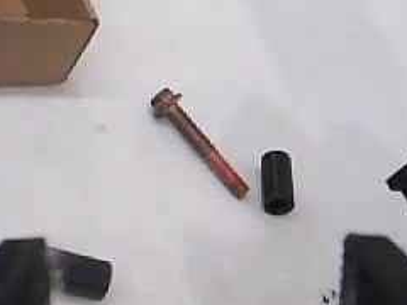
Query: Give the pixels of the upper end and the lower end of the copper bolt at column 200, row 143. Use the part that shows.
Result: column 157, row 93 and column 244, row 194
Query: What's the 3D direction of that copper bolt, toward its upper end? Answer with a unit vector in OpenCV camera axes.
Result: [-0.65, -0.75, 0.10]
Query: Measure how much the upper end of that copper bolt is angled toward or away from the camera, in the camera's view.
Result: 6° away
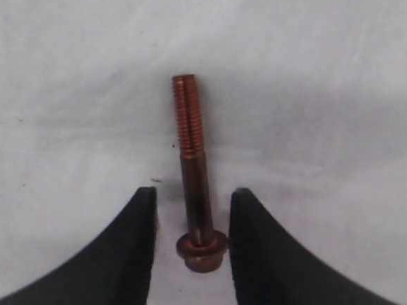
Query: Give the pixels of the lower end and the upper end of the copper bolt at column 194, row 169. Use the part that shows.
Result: column 206, row 272 and column 183, row 75
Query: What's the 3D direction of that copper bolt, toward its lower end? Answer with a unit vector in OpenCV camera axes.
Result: [0.11, 0.96, 0.28]
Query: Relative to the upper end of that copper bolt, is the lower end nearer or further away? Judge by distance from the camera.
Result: further away
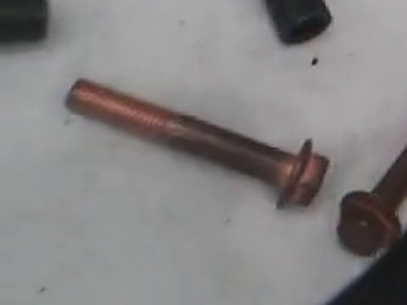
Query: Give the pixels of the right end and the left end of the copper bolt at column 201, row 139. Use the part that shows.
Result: column 322, row 183 and column 70, row 91
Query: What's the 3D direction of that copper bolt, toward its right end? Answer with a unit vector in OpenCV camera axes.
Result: [0.92, 0.39, -0.03]
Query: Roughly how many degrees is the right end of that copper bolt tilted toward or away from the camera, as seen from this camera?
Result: 2° toward
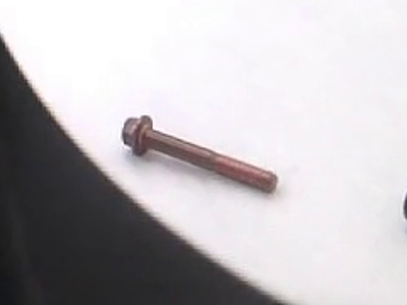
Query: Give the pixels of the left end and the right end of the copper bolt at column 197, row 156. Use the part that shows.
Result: column 123, row 128 and column 276, row 185
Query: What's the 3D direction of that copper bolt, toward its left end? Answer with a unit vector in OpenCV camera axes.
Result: [-0.91, -0.29, 0.31]
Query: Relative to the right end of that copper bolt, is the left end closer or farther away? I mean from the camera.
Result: farther away
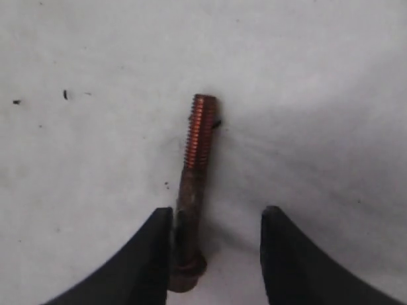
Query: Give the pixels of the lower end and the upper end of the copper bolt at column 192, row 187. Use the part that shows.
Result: column 180, row 292 and column 204, row 94
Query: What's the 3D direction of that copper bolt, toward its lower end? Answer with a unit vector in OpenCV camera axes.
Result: [-0.12, 0.96, 0.26]
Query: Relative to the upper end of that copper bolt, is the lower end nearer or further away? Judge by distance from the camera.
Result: further away
